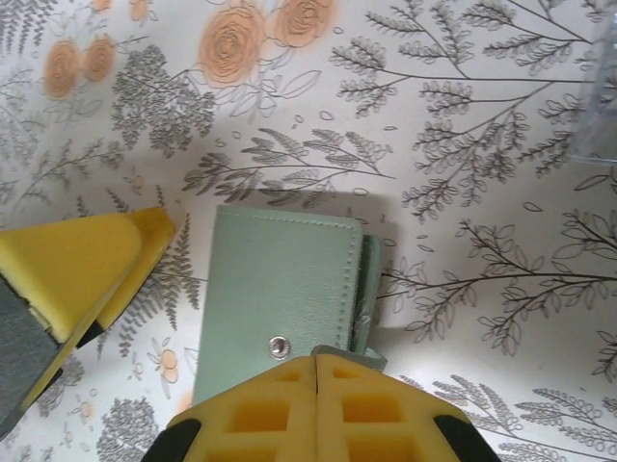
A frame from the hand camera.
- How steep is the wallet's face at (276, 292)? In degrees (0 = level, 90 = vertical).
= 3 deg
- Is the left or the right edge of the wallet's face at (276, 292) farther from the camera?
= Left
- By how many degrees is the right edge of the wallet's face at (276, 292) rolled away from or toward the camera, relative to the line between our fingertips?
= 28 deg toward
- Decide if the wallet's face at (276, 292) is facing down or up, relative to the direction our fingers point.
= Up
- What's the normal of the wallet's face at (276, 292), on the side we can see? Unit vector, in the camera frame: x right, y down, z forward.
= (-0.47, -0.09, -0.88)
